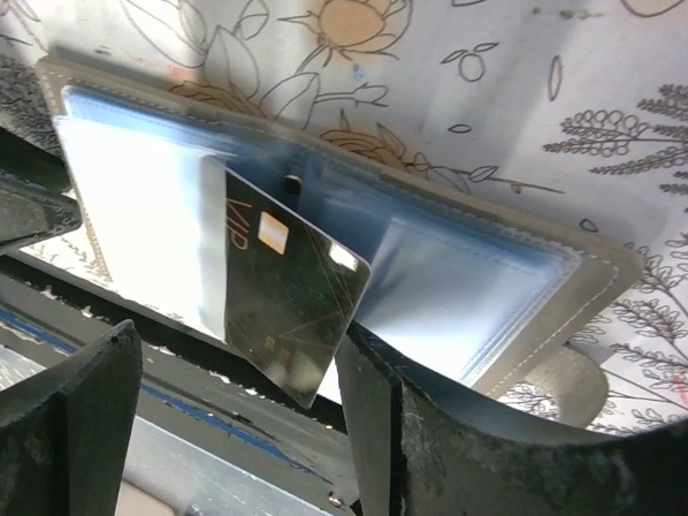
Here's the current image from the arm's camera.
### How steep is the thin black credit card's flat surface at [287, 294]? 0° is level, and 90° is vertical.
17°.

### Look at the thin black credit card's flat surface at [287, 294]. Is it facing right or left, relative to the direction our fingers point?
Left.

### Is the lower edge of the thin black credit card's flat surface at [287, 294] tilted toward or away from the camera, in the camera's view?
Away.

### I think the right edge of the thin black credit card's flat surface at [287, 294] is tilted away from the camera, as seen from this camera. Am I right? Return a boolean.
False

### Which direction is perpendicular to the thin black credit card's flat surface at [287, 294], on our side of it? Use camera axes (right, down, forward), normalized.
[-0.56, 0.54, -0.63]

